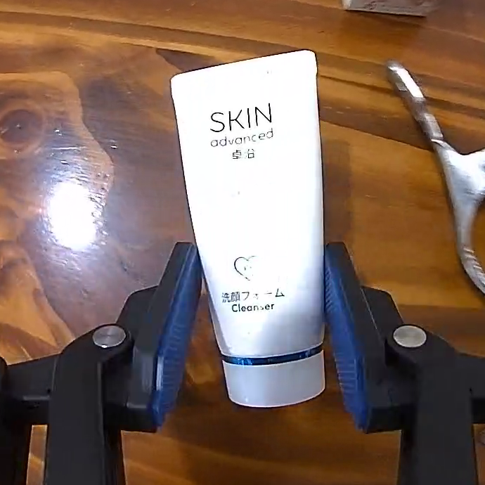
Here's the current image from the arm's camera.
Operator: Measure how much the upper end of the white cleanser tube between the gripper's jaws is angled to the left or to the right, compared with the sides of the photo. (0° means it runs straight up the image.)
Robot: 4 degrees left.
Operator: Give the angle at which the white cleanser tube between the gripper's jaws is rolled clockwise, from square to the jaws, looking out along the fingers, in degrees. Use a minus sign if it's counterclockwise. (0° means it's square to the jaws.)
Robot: -5
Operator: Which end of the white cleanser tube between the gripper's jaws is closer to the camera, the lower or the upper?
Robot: Upper.
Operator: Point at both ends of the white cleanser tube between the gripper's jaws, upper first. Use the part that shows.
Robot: (x=247, y=54) and (x=274, y=406)
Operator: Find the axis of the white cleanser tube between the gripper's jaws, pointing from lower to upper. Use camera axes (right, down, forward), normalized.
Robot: [-0.08, -0.95, -0.30]
